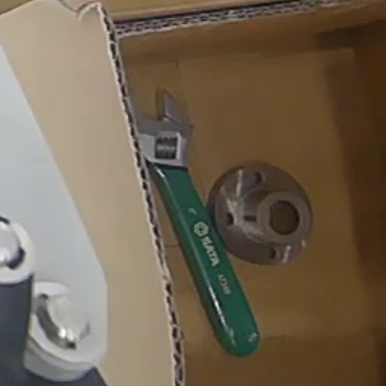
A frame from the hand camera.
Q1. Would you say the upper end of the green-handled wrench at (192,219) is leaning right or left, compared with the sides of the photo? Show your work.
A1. Ends: upper (142,96); lower (243,355)
Result: Left

